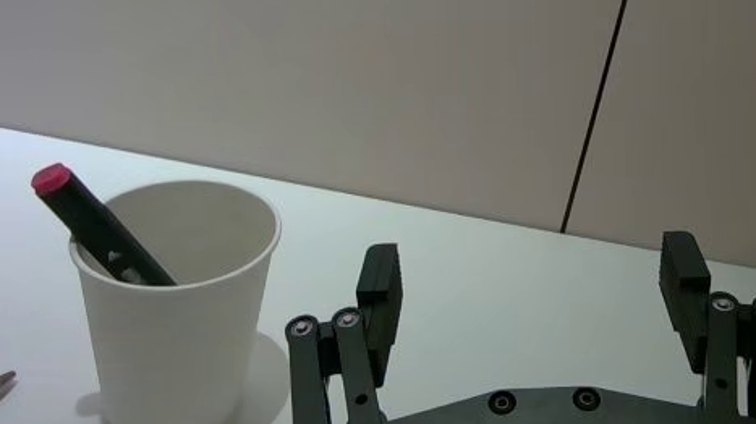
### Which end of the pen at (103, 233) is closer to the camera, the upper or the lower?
Upper.

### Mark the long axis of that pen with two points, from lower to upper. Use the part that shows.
(163, 294) and (41, 169)

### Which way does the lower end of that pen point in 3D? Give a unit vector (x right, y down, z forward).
x=0.44, y=0.68, z=0.58

